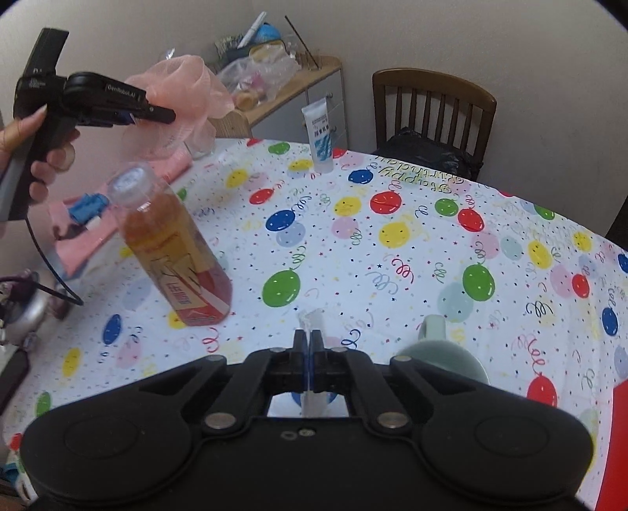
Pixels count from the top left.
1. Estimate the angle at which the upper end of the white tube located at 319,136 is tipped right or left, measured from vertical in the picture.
left by 8°
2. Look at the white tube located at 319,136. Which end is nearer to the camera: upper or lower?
upper
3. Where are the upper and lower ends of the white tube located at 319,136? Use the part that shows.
313,99 and 324,173
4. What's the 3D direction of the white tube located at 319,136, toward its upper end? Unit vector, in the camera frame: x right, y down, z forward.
x=-0.13, y=-0.71, z=-0.69
